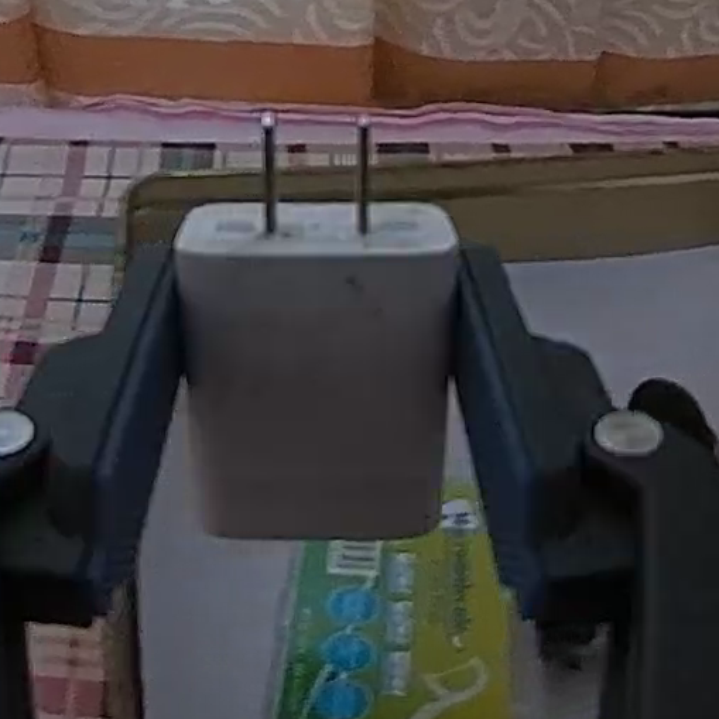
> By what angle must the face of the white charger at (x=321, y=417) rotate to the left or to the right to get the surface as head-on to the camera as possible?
Turn it right by 4°.
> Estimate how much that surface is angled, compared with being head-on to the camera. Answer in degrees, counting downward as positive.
34
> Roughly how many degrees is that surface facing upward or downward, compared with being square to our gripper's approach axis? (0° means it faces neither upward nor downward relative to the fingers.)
Up by 5°.
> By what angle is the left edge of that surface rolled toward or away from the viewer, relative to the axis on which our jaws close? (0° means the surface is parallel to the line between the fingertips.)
Away by 4°.
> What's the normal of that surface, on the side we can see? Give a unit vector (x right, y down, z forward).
[-0.01, 0.51, -0.86]
